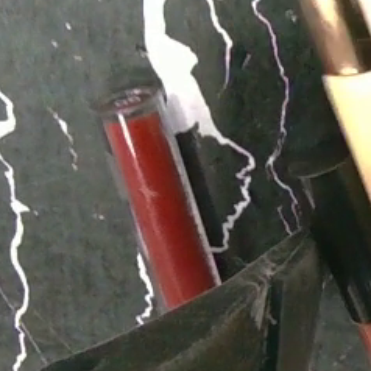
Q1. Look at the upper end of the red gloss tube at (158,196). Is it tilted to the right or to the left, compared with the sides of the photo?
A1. left

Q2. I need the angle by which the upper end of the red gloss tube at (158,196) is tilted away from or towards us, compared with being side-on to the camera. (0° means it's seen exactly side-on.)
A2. towards by 21 deg

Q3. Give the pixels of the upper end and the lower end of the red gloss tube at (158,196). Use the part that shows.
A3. (126,88) and (189,302)

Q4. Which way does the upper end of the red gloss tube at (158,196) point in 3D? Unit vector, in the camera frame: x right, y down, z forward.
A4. x=-0.24, y=-0.91, z=-0.34

